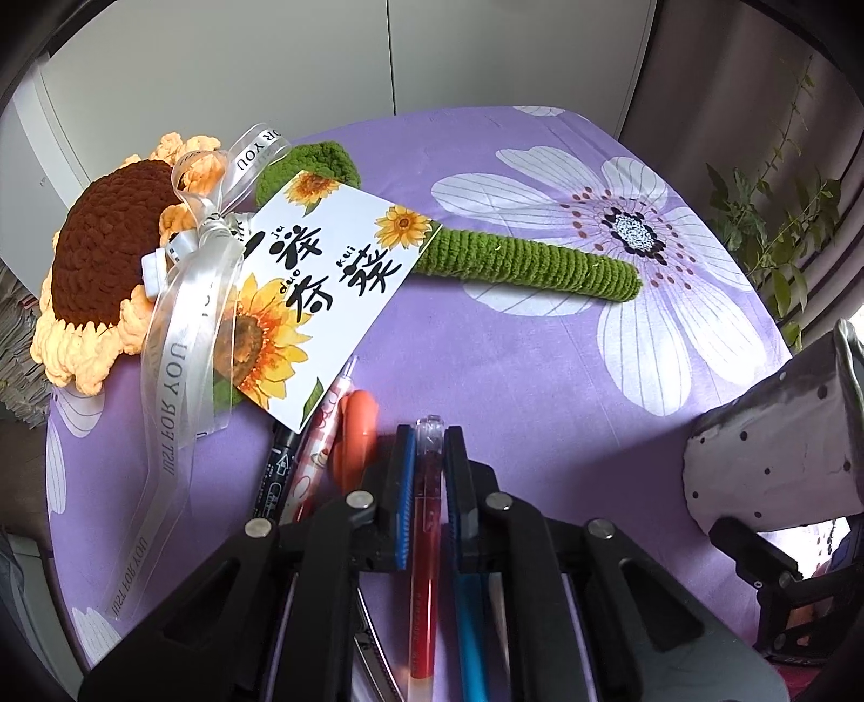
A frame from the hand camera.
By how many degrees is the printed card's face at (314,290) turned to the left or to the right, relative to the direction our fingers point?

to the right by 5 degrees

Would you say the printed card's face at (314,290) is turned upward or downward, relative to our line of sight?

upward

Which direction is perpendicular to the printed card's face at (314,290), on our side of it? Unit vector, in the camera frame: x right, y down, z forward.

(0.08, -0.32, -0.95)

